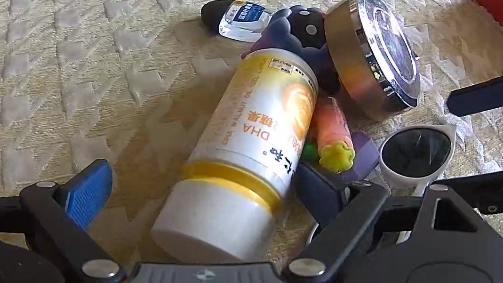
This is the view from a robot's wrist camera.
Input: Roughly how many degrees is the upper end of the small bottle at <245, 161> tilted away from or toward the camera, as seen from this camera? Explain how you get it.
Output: Ends: upper <289, 51>; lower <196, 268>
Axis, lower to upper (right, down, forward): x=0.32, y=-0.77, z=0.55
Result: away by 34°
